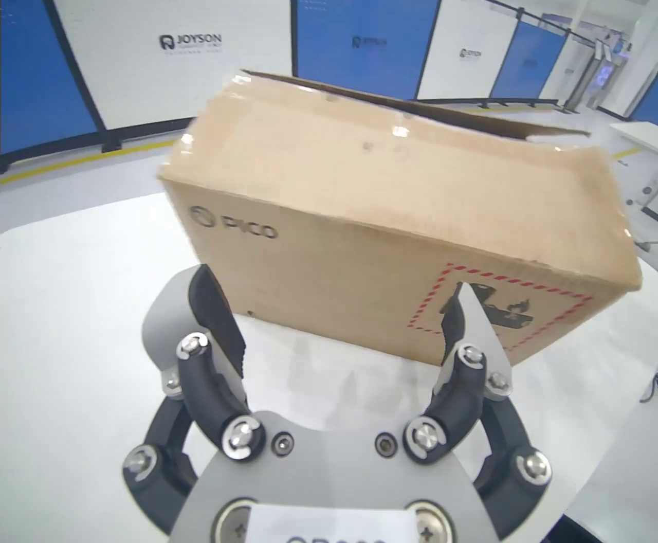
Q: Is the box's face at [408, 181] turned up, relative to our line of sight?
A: yep
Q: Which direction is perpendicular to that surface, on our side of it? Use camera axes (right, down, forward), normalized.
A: x=0.04, y=-0.43, z=-0.90
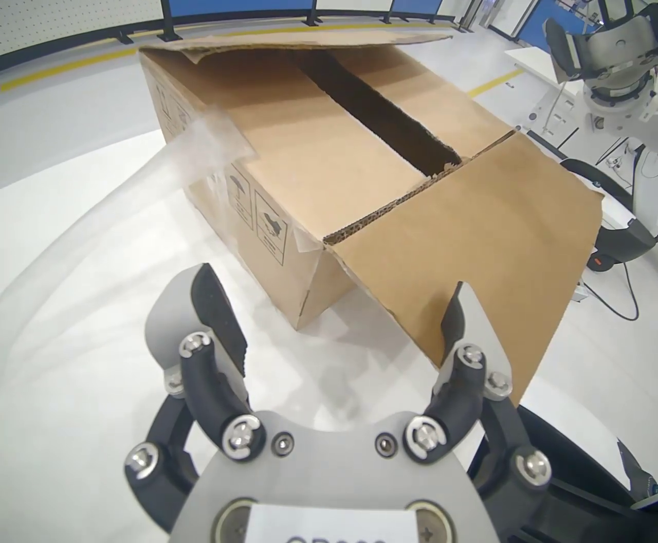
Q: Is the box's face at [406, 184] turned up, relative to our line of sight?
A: yep
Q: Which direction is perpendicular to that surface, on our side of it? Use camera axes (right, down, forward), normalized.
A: x=0.21, y=-0.48, z=-0.85
